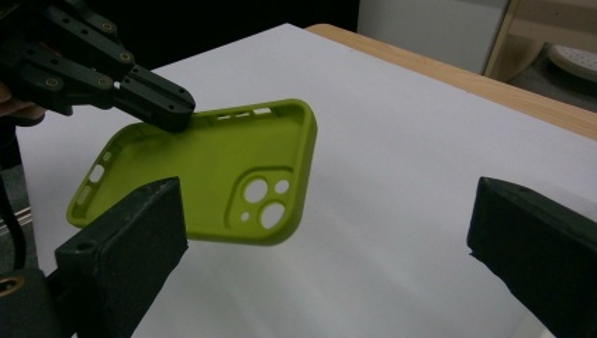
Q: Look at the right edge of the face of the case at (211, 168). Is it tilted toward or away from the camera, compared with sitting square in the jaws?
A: toward
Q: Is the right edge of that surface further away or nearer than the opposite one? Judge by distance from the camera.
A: nearer
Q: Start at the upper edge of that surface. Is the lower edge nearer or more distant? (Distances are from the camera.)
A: nearer
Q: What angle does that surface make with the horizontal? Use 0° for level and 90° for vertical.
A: 23°
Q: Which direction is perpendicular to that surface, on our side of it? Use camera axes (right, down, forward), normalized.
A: (-0.38, -0.50, -0.78)
